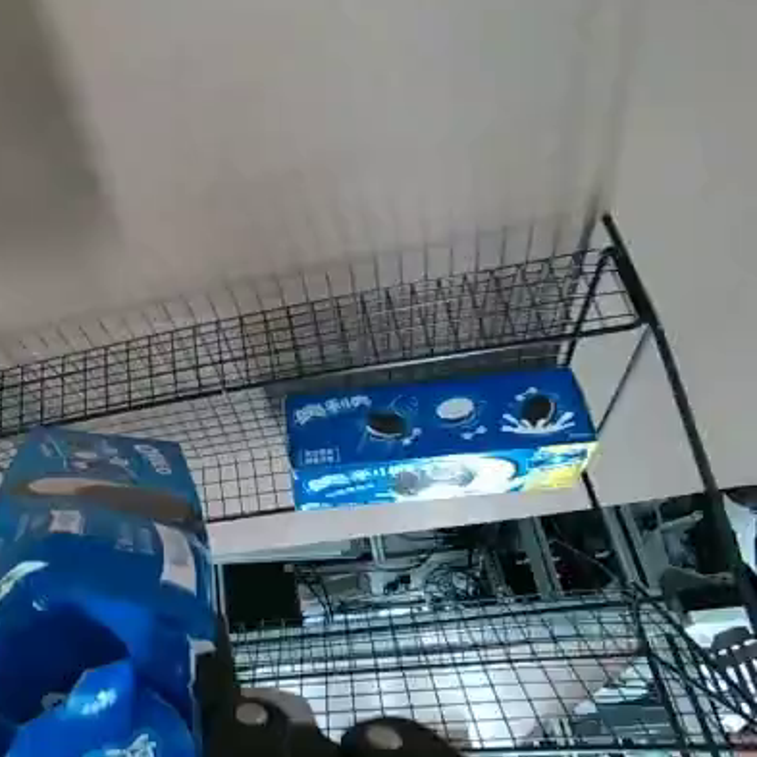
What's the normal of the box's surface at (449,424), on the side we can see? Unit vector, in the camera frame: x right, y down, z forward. x=0.04, y=-0.51, z=-0.86
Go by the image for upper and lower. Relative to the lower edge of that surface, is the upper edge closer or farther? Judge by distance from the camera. Farther
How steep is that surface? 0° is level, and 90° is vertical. 90 degrees
